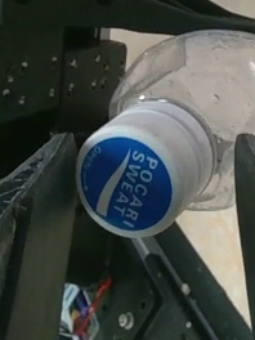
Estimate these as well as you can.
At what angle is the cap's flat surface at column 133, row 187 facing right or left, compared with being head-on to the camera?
23° left.

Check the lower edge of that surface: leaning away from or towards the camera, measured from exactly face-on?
Away.

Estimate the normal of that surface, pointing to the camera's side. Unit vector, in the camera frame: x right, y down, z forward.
[-0.38, 0.34, -0.86]

